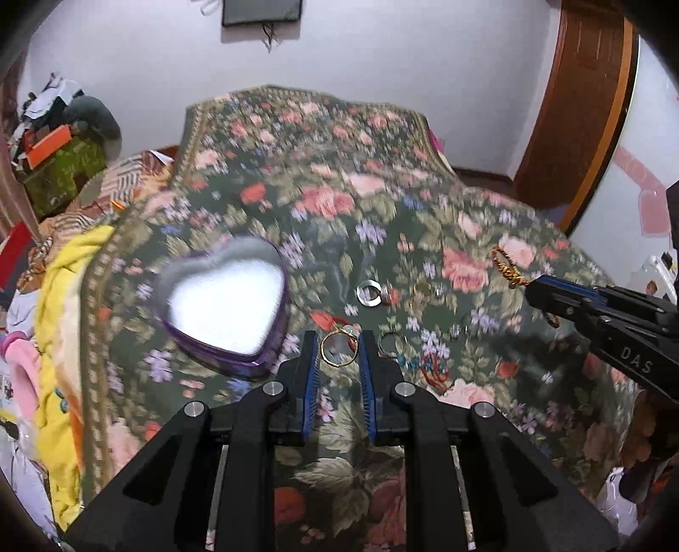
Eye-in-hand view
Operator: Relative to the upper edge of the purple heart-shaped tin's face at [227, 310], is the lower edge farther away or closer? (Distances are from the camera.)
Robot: Closer.
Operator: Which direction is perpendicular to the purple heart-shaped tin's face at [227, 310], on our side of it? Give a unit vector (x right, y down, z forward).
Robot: (-0.01, -0.72, -0.69)
